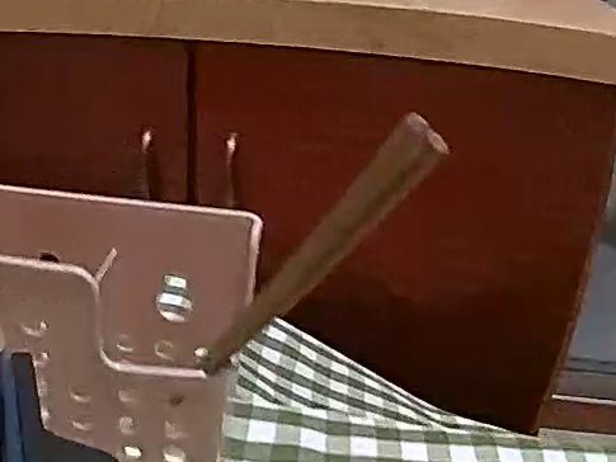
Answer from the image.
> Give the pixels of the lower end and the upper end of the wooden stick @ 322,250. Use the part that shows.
206,367 and 431,128
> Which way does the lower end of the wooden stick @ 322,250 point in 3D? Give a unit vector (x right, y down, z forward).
(-0.53, 0.57, 0.63)
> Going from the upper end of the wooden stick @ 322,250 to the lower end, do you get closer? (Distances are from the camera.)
no
